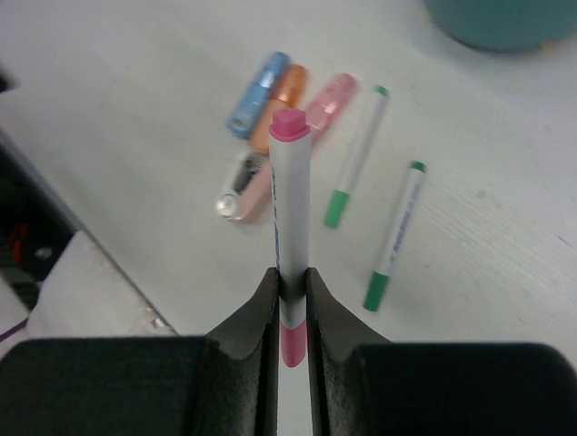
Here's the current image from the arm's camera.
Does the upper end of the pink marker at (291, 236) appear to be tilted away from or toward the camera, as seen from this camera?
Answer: toward the camera
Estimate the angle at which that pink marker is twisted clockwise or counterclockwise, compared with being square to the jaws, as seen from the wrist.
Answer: counterclockwise by 1°
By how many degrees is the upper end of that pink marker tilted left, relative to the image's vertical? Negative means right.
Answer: 2
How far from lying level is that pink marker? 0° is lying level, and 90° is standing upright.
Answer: 38°
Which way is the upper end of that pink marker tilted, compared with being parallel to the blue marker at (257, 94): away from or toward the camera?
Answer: toward the camera
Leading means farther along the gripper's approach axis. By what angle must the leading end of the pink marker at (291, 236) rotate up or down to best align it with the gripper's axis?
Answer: turn it down by 75°
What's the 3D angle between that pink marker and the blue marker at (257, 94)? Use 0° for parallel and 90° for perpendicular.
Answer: 43°
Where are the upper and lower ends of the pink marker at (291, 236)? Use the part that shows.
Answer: (288, 109) and (295, 366)
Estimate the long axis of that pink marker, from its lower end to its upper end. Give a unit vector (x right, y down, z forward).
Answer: [-0.03, -0.82, -0.57]
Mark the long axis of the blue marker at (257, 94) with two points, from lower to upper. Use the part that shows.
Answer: (235, 136) and (281, 50)
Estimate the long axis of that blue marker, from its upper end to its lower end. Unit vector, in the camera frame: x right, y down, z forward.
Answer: [-0.47, 0.88, 0.04]
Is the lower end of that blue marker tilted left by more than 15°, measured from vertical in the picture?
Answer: yes
